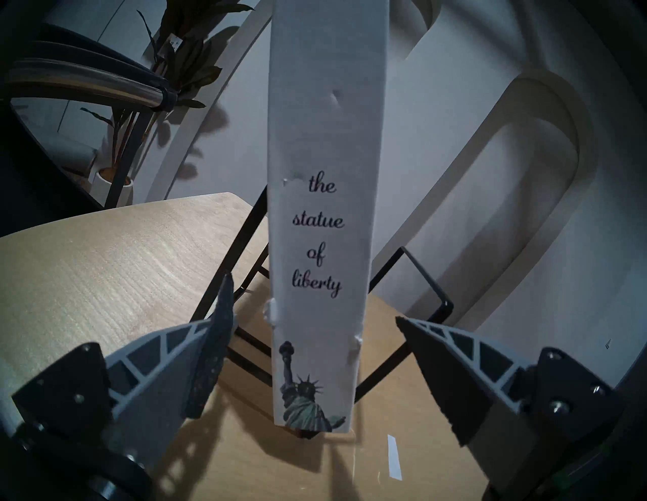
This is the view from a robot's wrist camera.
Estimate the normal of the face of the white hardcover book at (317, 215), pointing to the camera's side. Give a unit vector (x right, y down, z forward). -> x=-0.06, y=0.31, z=-0.95
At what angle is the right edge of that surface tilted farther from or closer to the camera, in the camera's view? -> 5° closer.
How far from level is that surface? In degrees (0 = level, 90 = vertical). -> 90°.
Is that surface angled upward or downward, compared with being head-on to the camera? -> Down.
